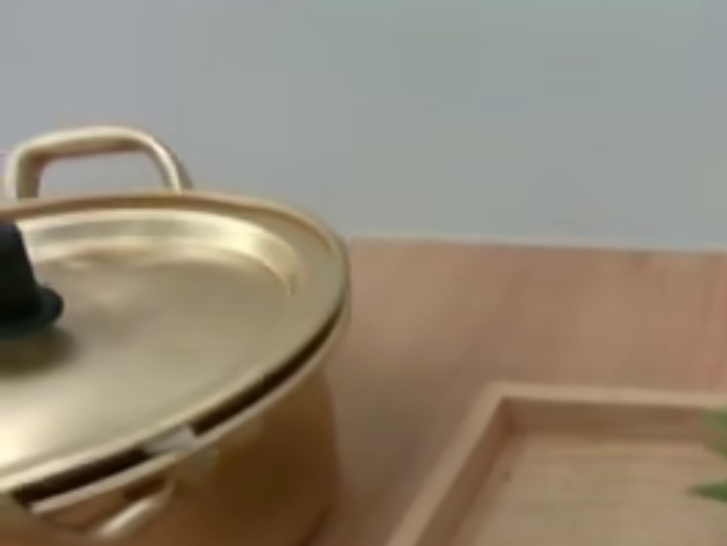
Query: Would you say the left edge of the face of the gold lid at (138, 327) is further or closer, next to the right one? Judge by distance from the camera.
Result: Further
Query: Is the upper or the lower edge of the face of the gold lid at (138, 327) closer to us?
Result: The lower edge
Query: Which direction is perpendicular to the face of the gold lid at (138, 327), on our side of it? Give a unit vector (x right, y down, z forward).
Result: (-0.14, -0.88, -0.45)
